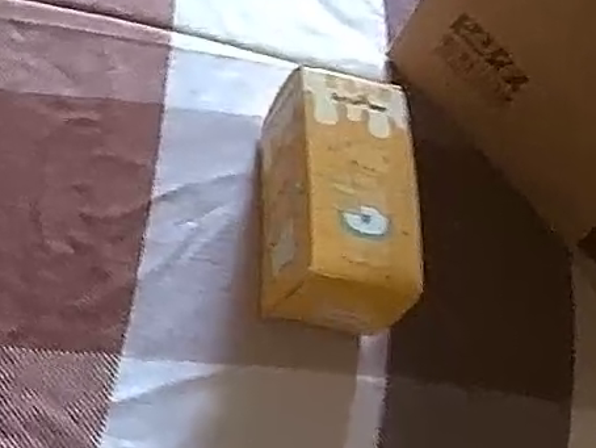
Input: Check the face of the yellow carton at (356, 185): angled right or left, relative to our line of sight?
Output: Right
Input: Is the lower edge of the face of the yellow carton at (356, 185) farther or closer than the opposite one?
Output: Closer
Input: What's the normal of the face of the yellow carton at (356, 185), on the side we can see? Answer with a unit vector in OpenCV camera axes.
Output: (0.39, -0.40, -0.83)
